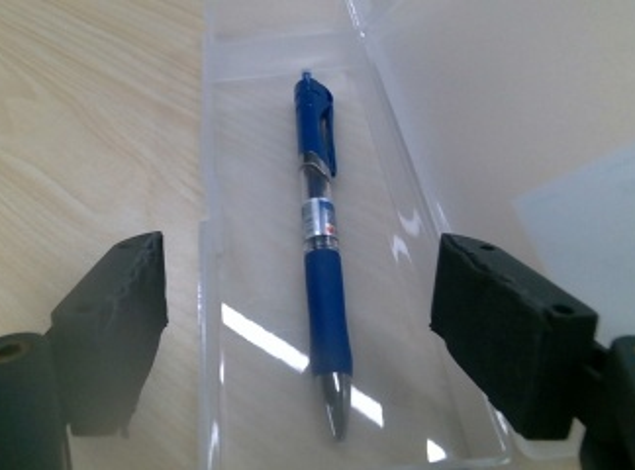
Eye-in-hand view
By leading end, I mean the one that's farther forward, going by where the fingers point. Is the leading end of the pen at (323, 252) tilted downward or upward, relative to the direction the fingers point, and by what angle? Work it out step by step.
Ends: upper (310, 72); lower (335, 439)
Axis, lower to upper (right, down, forward): [-0.05, -0.85, 0.52]
Fingers: [-0.13, -0.31, 0.94]
Result: upward by 40 degrees

